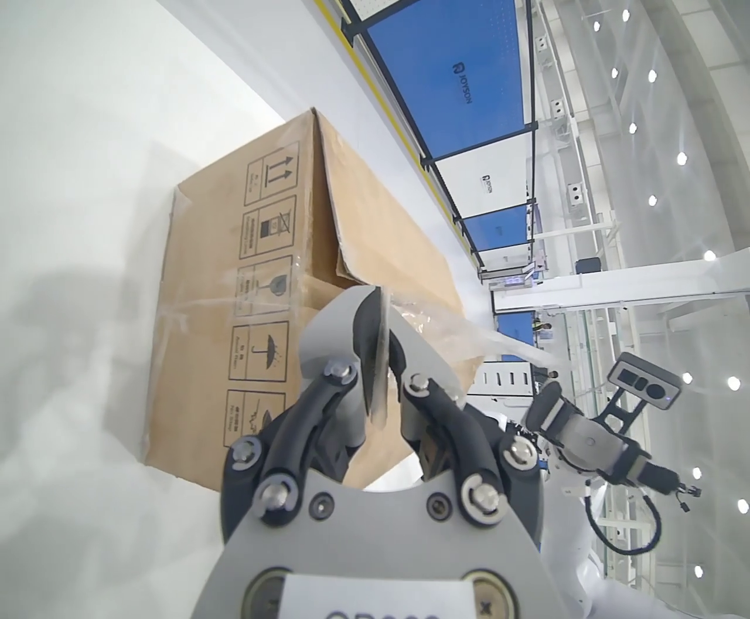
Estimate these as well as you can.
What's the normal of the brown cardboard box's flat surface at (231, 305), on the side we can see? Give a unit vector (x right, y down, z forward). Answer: [-0.46, -0.16, -0.88]
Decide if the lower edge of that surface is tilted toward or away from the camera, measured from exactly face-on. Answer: toward the camera
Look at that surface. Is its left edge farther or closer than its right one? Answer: farther
